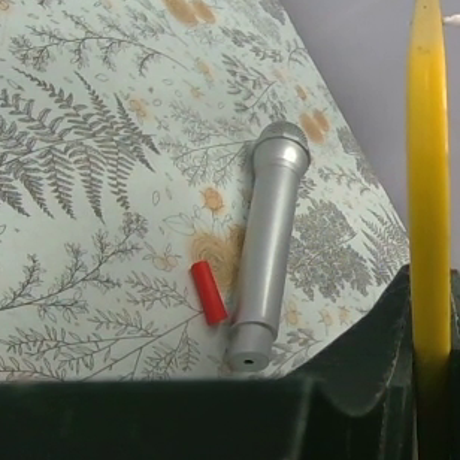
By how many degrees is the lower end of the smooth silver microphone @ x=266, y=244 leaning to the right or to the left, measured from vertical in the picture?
8° left

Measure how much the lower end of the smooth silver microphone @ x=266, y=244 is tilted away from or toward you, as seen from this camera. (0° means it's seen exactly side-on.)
44° toward

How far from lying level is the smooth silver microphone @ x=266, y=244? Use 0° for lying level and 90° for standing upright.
3°

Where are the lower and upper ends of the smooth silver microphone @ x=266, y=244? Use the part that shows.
x=248, y=371 and x=285, y=121

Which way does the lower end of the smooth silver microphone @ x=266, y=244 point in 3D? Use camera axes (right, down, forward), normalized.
(-0.14, 0.72, -0.68)

